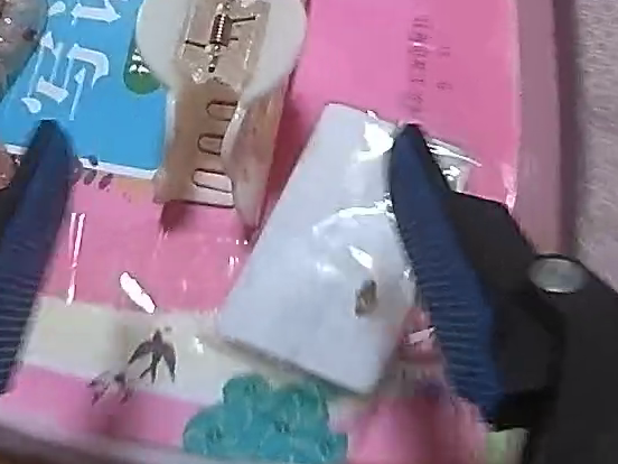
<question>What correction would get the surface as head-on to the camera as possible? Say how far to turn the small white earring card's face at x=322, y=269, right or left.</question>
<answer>turn it 3 degrees right</answer>
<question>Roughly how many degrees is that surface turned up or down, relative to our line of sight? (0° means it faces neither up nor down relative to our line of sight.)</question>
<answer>9 degrees up</answer>
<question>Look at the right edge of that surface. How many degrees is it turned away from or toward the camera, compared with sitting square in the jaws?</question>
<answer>10 degrees toward the camera</answer>
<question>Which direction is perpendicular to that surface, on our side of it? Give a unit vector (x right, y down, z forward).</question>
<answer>x=-0.07, y=-0.20, z=-0.98</answer>
